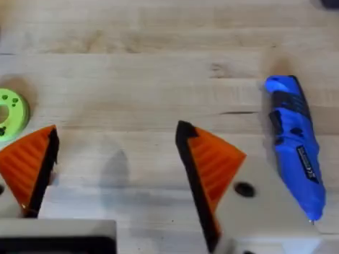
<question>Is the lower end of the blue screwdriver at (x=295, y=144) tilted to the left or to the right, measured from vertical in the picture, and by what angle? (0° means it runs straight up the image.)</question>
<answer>13° to the right</answer>
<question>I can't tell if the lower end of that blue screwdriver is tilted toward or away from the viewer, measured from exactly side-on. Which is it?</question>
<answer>Toward the viewer</answer>
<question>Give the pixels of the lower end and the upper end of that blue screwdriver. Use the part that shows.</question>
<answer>(x=312, y=221) and (x=280, y=74)</answer>
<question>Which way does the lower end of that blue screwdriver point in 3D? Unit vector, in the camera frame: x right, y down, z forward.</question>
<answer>[0.08, 0.96, -0.25]</answer>
